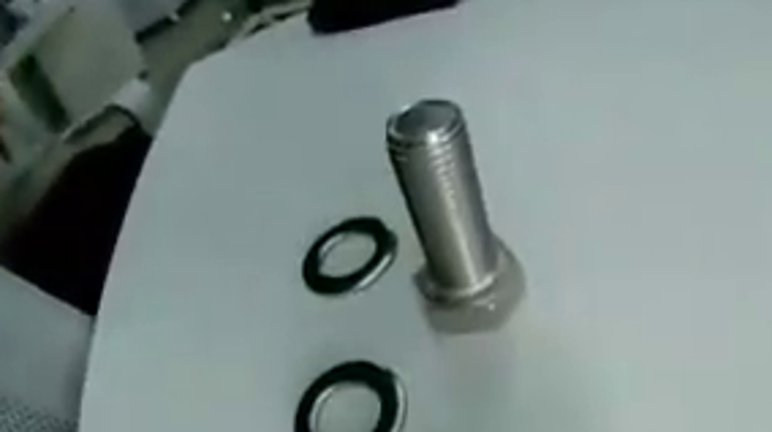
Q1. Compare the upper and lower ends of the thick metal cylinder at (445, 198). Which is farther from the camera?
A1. lower

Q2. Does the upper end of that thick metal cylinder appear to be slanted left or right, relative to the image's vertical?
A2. left

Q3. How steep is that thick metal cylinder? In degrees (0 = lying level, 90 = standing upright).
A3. 90 degrees

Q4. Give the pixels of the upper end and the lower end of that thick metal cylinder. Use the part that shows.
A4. (417, 102) and (474, 294)

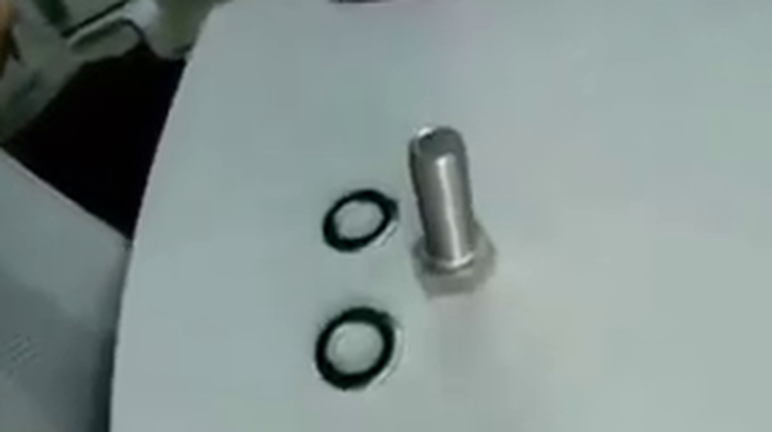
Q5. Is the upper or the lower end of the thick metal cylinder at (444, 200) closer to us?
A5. upper

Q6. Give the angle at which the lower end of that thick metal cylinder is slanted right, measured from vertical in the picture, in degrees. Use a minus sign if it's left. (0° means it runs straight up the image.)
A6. 8

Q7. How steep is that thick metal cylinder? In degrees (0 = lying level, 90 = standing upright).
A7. 88 degrees

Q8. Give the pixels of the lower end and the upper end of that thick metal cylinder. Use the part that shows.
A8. (456, 273) and (434, 127)

